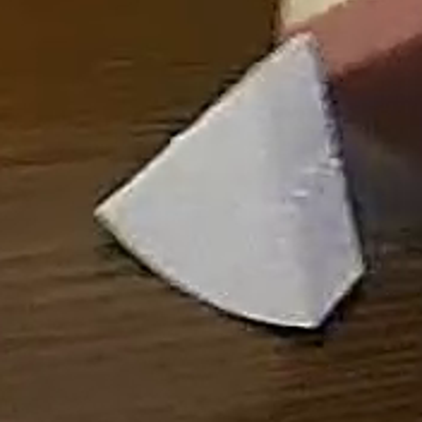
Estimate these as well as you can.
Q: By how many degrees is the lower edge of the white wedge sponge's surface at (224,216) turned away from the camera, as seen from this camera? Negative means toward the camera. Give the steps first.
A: Normal (right, down, forward): (-0.42, 0.26, -0.87)
Result: 16
